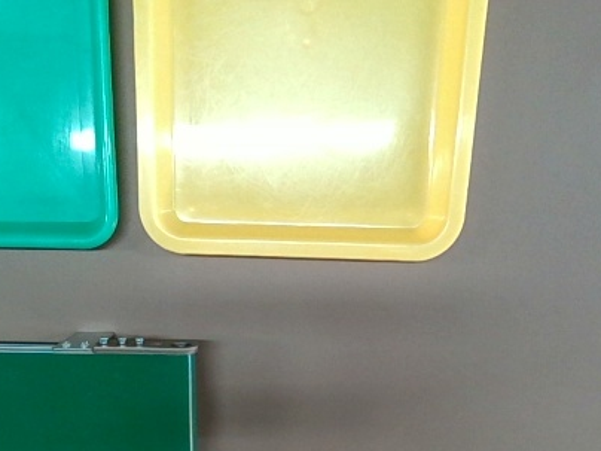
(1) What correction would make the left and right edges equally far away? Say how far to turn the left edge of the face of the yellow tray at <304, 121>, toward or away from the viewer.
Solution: Turn it away from the viewer by 2°
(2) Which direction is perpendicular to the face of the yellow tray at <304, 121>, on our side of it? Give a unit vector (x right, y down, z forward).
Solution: x=0.03, y=0.03, z=-1.00
